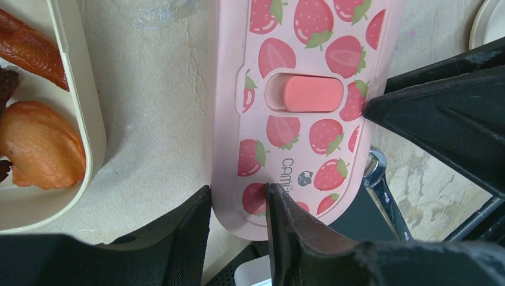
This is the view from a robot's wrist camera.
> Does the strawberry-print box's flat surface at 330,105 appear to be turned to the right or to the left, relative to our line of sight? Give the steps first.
Normal (right, down, forward): x=0.26, y=0.32, z=-0.91
Result: right
